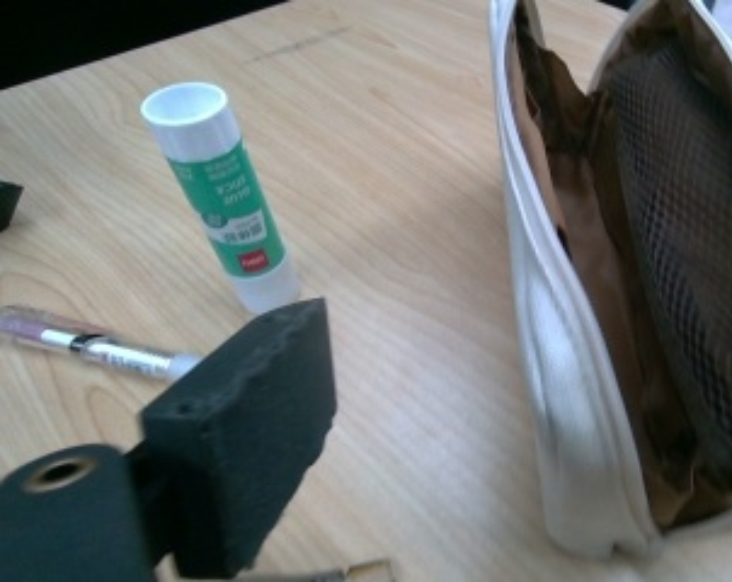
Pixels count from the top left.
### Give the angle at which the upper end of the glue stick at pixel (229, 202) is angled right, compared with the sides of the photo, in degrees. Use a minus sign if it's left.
-27

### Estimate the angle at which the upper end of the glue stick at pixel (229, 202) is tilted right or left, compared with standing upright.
2 degrees left.

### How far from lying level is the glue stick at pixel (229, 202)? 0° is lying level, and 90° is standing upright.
88 degrees.

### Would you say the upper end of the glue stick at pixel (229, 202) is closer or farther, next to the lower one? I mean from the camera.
Closer.

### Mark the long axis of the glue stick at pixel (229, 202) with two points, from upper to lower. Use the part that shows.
(170, 85) and (280, 305)

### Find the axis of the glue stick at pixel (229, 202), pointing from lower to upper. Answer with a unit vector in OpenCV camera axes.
(-0.19, -0.64, -0.74)

